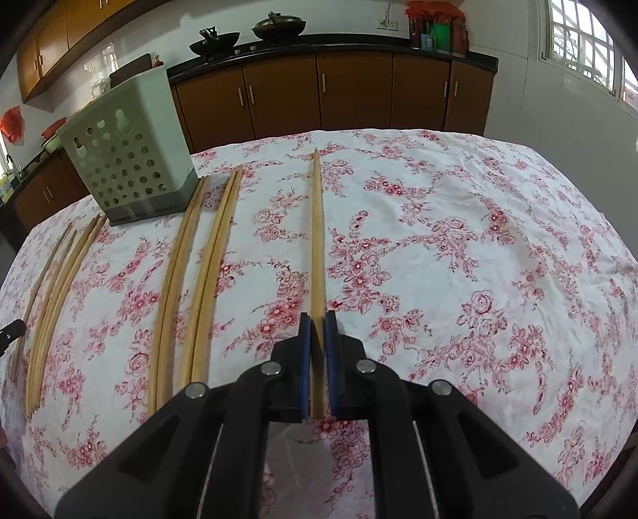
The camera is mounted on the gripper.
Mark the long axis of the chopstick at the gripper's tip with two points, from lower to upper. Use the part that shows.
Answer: [318, 419] and [317, 149]
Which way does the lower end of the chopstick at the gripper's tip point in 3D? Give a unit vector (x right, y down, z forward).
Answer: x=0.01, y=0.76, z=-0.65
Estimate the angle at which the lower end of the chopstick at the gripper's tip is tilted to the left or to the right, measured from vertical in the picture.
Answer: 0 degrees
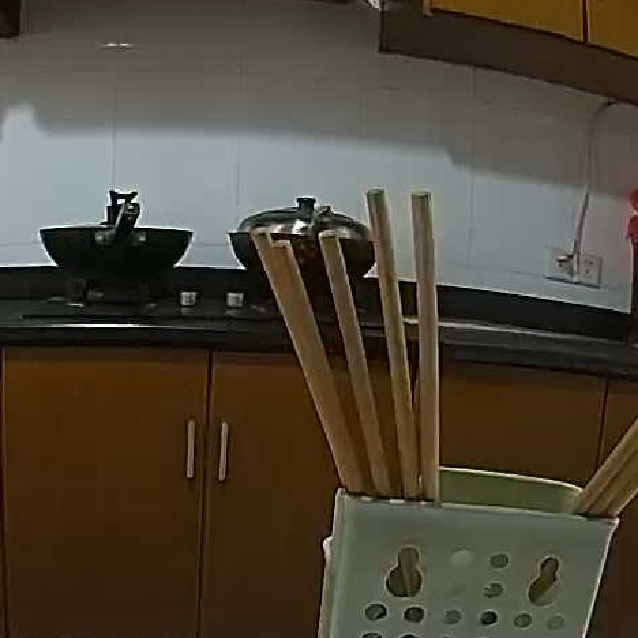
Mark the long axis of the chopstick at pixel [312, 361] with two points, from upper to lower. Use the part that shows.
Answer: [265, 229] and [356, 495]
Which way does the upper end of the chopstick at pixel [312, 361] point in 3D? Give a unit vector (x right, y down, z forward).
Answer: x=-0.27, y=-0.85, z=-0.44
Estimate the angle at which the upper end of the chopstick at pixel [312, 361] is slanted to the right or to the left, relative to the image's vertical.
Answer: 19 degrees left
